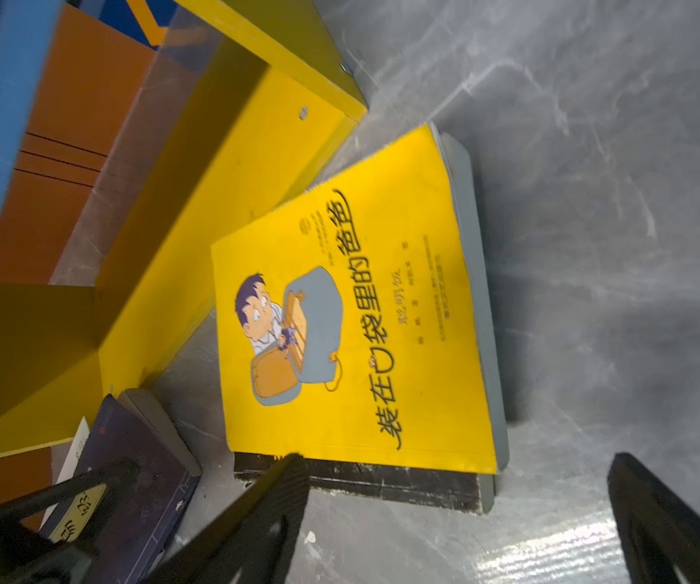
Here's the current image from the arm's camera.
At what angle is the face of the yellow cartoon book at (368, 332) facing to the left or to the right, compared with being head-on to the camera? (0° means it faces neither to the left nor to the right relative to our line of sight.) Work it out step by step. Normal (right, down, forward): [-0.74, 0.02, -0.67]
Result: 45° left
